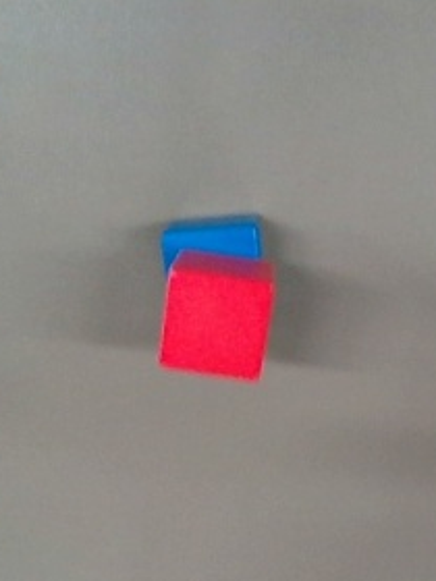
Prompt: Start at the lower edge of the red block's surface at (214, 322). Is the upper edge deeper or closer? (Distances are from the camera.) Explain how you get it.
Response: Normal (right, down, forward): (-0.09, 0.23, -0.97)
Result: Closer.

